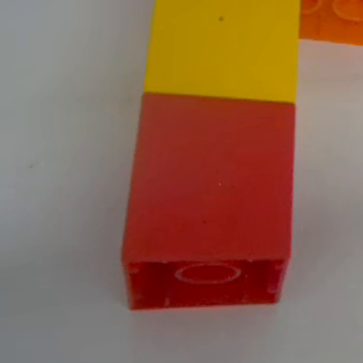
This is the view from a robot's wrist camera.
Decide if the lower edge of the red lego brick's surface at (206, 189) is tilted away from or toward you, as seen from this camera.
Toward
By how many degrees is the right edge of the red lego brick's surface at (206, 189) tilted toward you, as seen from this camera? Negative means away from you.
0
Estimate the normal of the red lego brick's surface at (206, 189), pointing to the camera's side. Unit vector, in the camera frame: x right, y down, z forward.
[-0.01, -0.41, -0.91]
